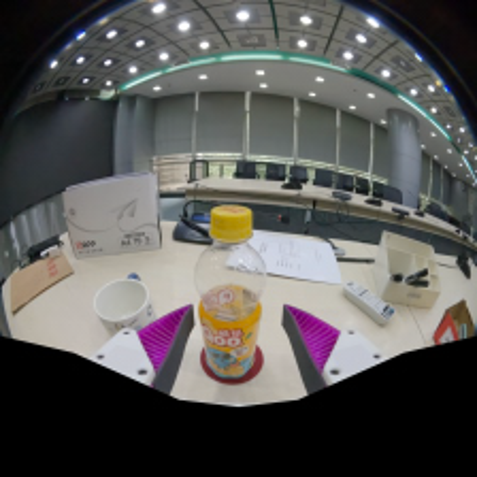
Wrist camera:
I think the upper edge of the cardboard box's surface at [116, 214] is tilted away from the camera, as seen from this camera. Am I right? nope
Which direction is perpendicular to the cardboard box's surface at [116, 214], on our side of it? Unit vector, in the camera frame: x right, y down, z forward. (0.36, 0.43, -0.83)
